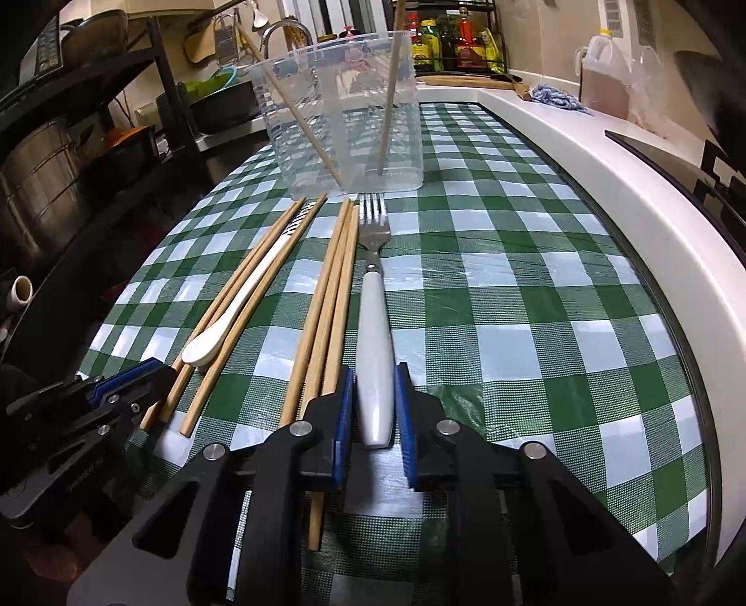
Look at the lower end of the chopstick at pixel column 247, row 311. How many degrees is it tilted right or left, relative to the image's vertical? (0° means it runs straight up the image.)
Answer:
left by 31°
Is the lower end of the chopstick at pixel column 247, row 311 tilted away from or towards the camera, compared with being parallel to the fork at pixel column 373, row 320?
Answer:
away from the camera
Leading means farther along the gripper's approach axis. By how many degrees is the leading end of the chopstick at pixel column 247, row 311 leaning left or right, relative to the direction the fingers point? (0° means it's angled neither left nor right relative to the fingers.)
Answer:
right by 16°
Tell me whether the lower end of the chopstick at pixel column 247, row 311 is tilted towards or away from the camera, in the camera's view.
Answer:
towards the camera
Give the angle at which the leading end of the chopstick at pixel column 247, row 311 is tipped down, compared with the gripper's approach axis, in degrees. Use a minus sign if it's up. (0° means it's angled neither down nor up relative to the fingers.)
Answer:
-35
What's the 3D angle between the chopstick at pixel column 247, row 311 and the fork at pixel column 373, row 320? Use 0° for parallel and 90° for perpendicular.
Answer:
14°
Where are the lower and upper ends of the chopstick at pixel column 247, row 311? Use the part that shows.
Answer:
column 184, row 435 and column 326, row 195
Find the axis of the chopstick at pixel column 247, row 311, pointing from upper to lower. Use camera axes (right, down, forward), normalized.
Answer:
(-0.23, 0.74, -0.63)
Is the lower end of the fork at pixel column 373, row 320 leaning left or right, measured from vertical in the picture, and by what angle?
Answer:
0°
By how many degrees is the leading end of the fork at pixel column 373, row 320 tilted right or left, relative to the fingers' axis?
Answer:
0°
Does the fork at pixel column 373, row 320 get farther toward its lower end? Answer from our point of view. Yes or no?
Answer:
no
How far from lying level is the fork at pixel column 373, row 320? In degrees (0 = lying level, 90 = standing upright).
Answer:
3°
